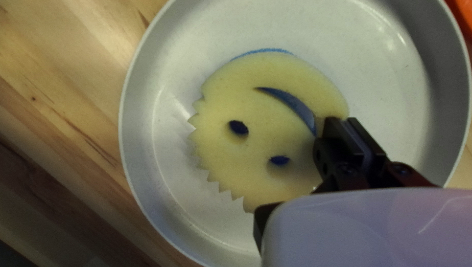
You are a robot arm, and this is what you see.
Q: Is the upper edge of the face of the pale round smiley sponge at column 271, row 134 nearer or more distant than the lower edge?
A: nearer
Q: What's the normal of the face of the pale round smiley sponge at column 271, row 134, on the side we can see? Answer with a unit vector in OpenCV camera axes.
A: x=-0.15, y=0.41, z=-0.90
